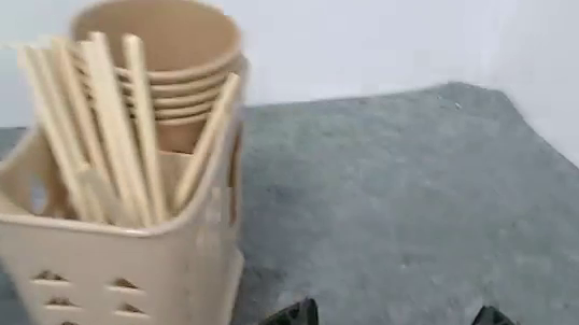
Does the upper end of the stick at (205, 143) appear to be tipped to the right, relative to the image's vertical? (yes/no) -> Yes.
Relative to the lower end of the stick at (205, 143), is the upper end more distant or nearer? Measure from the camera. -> Nearer.
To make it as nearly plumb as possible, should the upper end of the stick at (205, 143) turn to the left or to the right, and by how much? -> Turn it left by 27 deg.
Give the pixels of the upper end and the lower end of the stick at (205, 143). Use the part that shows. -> (236, 74) and (175, 210)
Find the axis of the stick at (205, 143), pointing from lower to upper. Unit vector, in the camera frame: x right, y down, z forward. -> [0.44, -0.86, -0.25]
